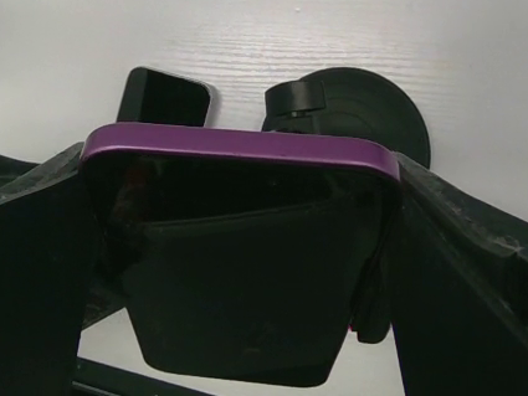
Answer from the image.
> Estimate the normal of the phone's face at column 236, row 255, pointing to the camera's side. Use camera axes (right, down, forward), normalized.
[-0.05, 0.73, -0.69]
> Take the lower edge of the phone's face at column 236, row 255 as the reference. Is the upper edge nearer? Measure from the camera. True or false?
True.
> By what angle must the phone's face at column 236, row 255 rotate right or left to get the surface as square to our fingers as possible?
Turn it 4° right.
